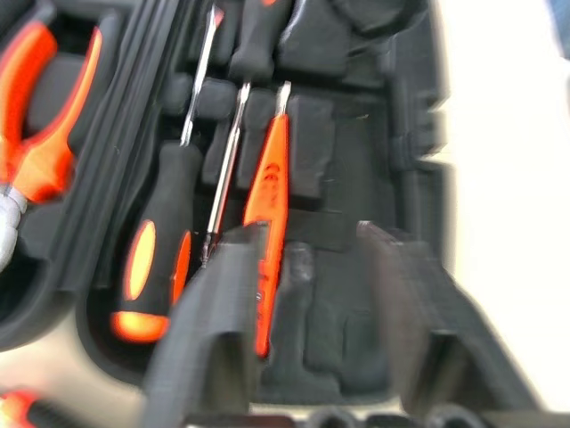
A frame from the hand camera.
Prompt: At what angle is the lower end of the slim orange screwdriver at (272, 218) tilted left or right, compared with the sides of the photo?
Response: left by 3°

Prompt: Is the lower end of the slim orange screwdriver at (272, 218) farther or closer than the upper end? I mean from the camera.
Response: closer

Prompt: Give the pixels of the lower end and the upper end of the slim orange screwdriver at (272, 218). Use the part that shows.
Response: (266, 357) and (278, 81)

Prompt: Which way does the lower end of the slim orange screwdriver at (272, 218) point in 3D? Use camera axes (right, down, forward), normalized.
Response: x=-0.03, y=0.94, z=-0.33

